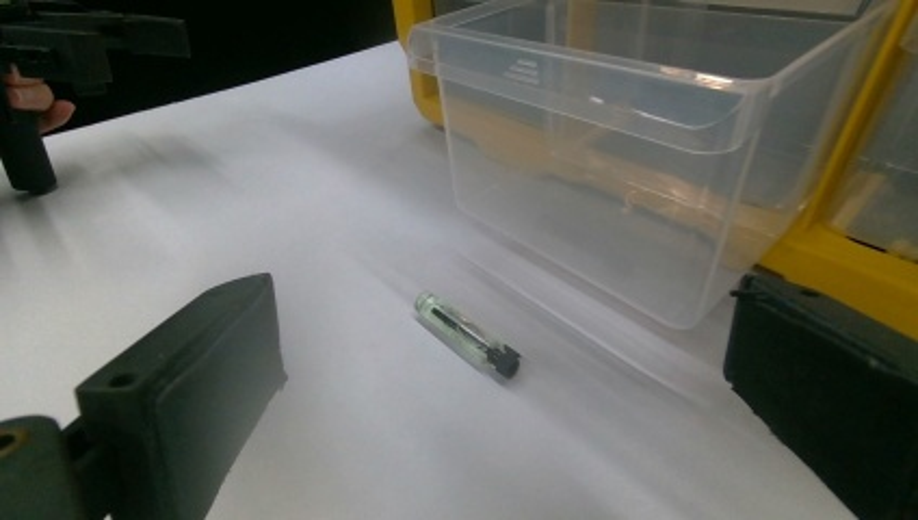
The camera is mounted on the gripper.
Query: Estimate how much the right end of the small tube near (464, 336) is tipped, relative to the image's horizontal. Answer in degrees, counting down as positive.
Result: 37
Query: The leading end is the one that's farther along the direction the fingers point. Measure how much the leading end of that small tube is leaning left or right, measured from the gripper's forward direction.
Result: 43 deg left
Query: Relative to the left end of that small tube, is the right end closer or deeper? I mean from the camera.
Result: closer
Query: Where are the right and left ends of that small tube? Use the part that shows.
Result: (514, 373) and (415, 300)
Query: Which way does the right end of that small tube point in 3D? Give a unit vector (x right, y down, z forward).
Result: [0.67, 0.40, -0.63]
